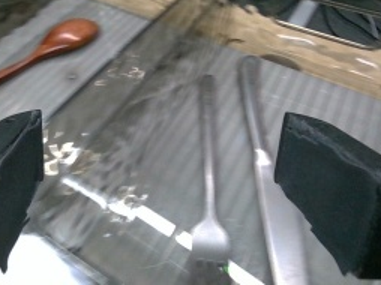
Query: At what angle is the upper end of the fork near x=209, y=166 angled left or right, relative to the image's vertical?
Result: left by 2°
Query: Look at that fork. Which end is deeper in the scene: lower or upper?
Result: upper
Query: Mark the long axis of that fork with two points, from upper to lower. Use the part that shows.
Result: x=206, y=75 and x=211, y=267
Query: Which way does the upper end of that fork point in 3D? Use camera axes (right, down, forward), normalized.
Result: x=0.02, y=-0.83, z=0.55
